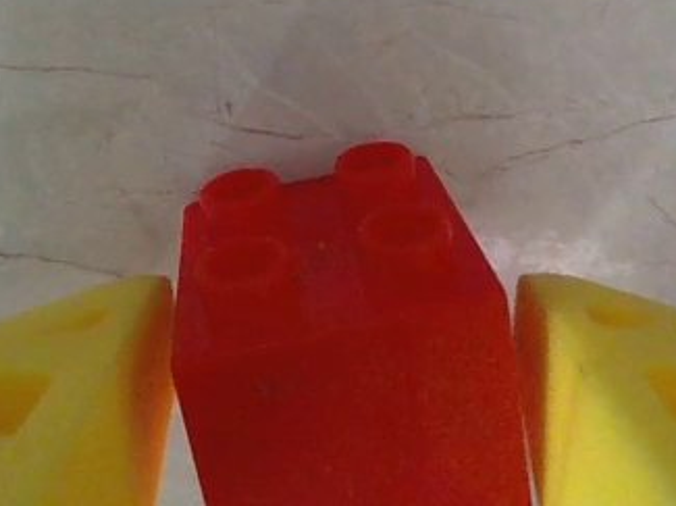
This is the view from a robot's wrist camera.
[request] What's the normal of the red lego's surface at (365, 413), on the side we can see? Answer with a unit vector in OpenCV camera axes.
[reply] [0.13, 0.49, -0.86]
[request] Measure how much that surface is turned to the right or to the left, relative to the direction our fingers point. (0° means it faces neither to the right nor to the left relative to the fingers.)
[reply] right by 8 deg
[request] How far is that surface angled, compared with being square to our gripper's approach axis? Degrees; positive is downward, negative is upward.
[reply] -13
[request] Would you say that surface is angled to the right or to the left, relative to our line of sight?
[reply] right
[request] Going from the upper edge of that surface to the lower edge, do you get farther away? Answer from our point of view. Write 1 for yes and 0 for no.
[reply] 1
